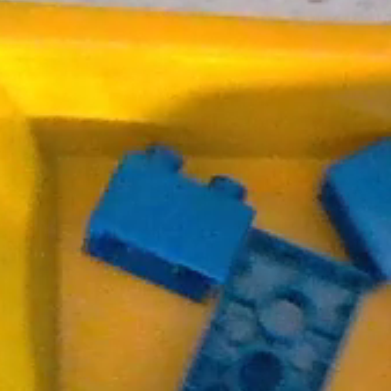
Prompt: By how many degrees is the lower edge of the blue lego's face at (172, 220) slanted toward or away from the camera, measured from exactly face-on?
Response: 13° toward

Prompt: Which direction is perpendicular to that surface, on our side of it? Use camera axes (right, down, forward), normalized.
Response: (-0.02, -0.25, -0.97)

